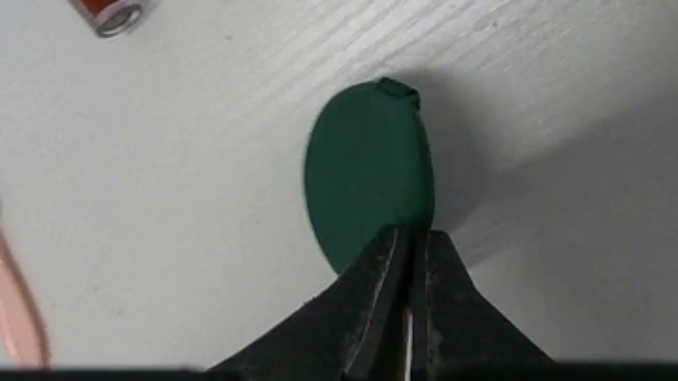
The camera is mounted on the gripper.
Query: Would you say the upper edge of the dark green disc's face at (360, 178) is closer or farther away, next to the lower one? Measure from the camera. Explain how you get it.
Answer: Normal (right, down, forward): x=-0.74, y=0.17, z=-0.65
Result: closer
